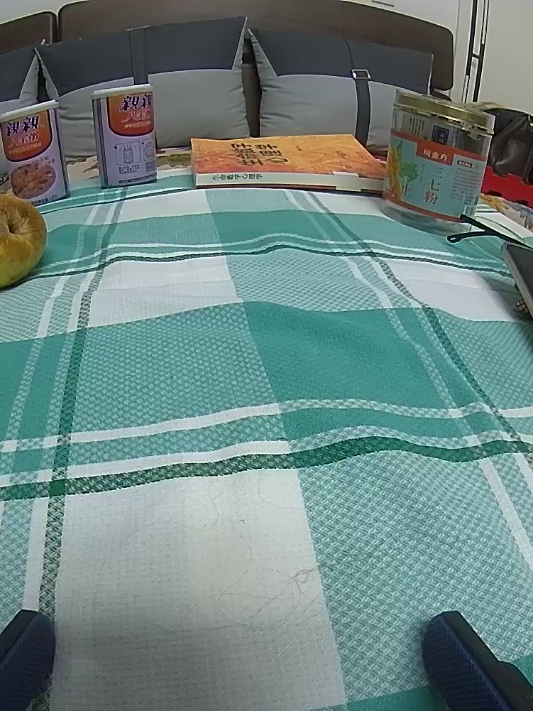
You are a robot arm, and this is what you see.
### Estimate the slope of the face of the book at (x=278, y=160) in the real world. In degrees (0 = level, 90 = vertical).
8 deg

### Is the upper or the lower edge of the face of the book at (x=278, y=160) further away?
upper

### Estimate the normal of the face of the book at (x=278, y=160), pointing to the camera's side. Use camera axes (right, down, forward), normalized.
(0.05, -0.72, -0.70)

